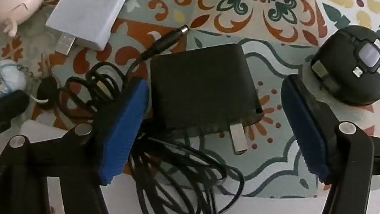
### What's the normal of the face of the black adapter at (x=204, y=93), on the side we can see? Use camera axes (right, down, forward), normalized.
x=-0.07, y=-0.27, z=-0.96

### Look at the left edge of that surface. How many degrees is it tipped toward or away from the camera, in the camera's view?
1 degree away from the camera

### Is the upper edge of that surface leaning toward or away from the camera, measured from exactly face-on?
Away from the camera

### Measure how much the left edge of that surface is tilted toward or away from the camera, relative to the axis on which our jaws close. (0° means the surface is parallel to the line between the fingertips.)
1 degree toward the camera

